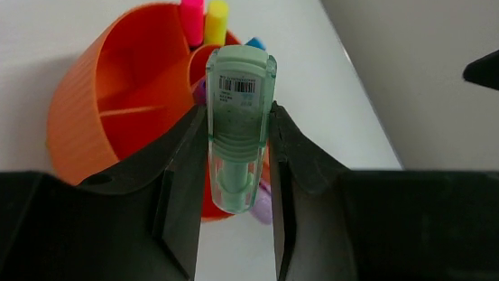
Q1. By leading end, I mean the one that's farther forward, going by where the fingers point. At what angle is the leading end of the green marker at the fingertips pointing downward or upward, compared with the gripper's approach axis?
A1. Upward by 68 degrees

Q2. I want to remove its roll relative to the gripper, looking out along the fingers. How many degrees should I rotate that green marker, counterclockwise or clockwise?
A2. Turn it counterclockwise by 4 degrees

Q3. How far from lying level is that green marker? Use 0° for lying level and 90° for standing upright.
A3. 42 degrees

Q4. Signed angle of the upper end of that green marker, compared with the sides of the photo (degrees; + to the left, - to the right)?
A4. -3

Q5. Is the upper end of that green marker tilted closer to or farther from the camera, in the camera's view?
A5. Closer to the camera

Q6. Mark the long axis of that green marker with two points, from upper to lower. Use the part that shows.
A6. (242,45) and (232,212)

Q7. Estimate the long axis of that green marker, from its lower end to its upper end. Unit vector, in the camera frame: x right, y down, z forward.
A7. [0.06, -0.77, -0.63]

